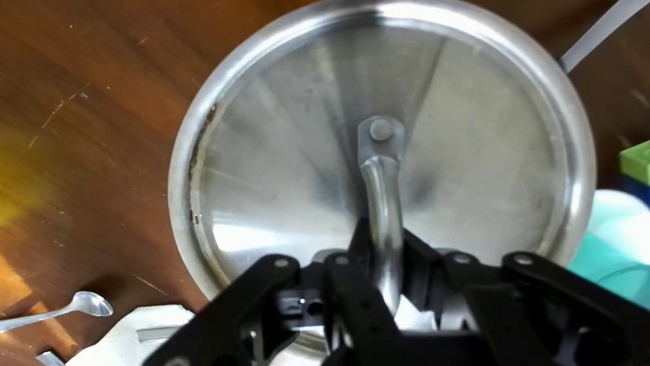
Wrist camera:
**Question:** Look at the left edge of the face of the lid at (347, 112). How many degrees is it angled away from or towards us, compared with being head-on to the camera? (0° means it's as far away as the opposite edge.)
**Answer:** 0°

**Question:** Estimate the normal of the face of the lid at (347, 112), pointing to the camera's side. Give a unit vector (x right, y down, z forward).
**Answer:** (-0.05, 0.30, -0.95)

